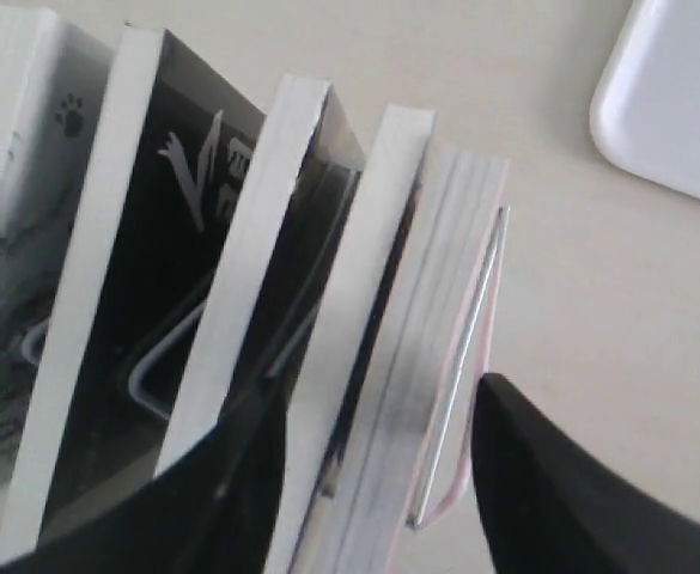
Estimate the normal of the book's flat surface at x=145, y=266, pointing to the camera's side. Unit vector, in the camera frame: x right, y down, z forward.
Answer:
[0.95, 0.27, -0.14]
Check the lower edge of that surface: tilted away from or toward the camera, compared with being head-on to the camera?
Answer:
Away from the camera.
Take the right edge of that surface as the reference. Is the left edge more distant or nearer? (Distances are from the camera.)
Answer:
Nearer.
